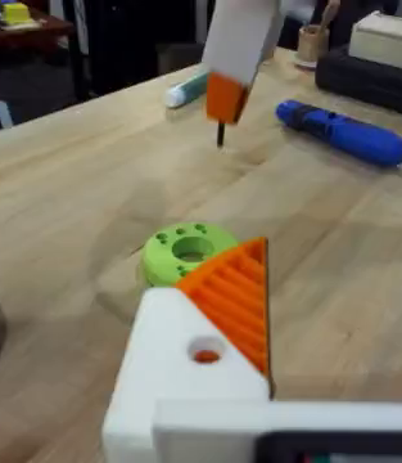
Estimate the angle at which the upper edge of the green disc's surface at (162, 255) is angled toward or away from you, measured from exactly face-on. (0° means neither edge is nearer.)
away from me by 51°

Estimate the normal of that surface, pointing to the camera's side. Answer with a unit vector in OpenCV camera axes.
[-0.01, -0.80, -0.59]

